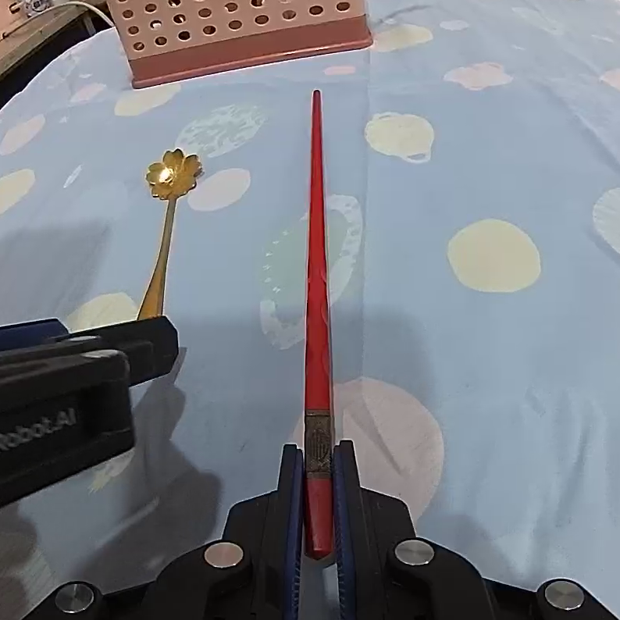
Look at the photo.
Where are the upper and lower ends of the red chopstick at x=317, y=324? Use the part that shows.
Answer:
x=316, y=90 and x=319, y=558
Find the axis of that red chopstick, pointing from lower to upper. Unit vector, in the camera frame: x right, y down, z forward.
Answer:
(0.00, -0.76, 0.65)
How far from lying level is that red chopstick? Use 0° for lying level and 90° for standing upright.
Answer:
3 deg.
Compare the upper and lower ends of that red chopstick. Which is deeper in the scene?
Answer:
The upper end.
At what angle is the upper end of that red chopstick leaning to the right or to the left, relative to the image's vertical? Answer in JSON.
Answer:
{"direction": "none", "degrees": 0}
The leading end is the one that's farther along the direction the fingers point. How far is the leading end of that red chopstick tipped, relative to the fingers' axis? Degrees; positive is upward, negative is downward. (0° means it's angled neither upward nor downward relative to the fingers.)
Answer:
38
